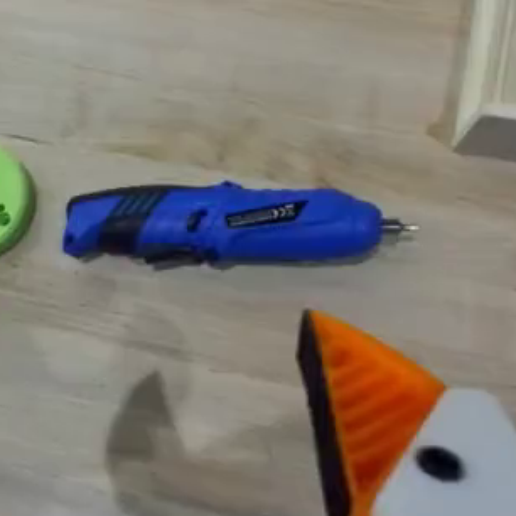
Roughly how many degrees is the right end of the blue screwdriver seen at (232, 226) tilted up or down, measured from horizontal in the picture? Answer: 2° down
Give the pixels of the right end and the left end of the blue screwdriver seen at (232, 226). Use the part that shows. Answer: (417, 231) and (63, 221)
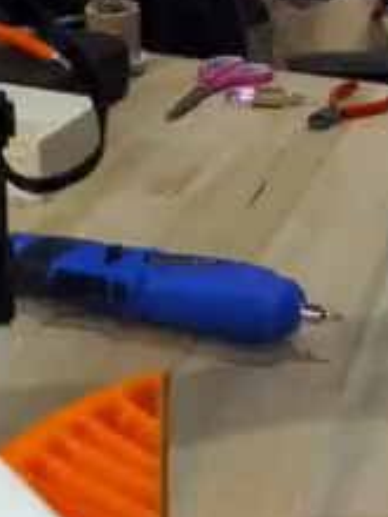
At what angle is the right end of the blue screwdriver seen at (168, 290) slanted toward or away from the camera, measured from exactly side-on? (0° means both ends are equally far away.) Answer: 18° toward the camera
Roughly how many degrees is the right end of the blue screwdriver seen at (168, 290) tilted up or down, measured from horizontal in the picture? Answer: 11° down
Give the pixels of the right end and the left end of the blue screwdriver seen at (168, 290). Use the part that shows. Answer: (329, 320) and (8, 260)
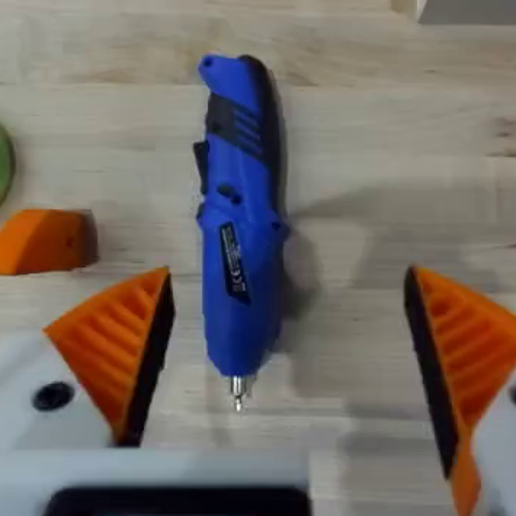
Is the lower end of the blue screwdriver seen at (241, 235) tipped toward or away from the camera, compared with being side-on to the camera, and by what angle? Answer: 4° toward the camera
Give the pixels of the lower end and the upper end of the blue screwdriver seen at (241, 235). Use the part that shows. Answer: (240, 410) and (242, 55)
